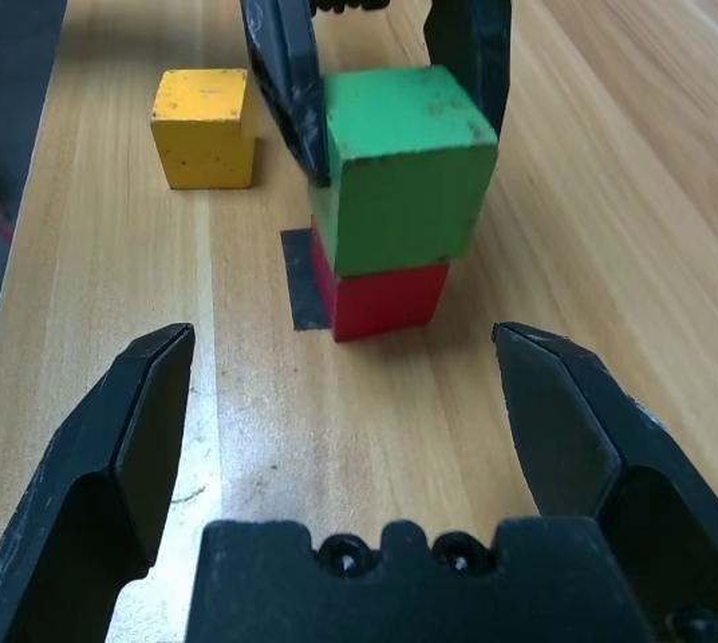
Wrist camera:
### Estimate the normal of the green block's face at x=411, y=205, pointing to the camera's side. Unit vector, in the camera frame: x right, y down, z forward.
[0.19, 0.79, -0.58]

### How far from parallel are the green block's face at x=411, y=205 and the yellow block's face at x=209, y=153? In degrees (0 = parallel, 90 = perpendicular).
6°

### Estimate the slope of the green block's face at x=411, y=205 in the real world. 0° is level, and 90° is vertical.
86°

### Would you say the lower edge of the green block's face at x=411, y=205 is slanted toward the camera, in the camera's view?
no

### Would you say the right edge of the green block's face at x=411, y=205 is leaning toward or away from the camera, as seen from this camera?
away from the camera

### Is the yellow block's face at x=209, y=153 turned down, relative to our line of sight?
yes

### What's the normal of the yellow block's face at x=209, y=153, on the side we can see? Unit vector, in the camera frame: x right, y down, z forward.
[0.09, 0.80, -0.60]

